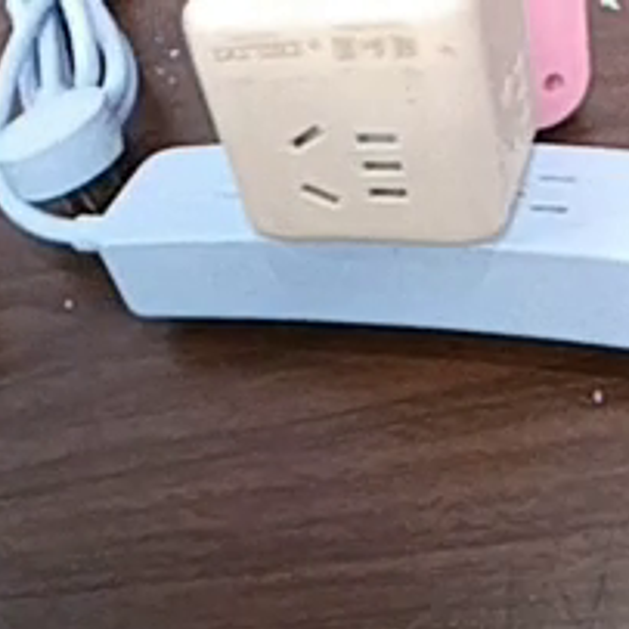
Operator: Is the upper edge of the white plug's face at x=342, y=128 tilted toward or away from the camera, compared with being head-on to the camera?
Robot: toward
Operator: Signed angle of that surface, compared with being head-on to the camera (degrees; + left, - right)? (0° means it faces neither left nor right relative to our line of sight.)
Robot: 19
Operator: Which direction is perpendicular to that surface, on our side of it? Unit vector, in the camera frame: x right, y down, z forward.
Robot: x=-0.30, y=0.64, z=-0.71
